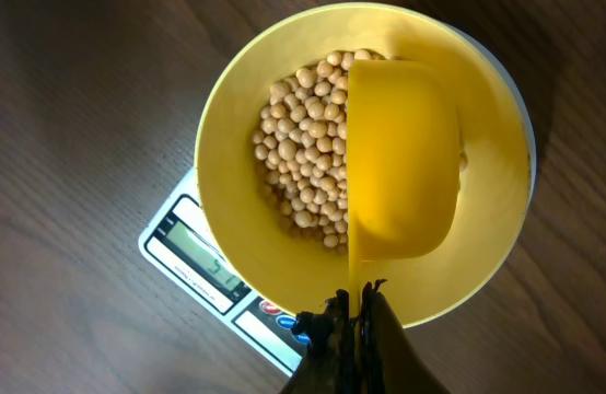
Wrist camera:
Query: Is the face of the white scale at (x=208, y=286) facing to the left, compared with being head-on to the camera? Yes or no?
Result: Yes.
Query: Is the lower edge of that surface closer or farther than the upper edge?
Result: Farther.
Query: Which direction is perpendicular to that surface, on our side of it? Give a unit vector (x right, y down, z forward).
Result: [-0.28, 0.38, -0.88]
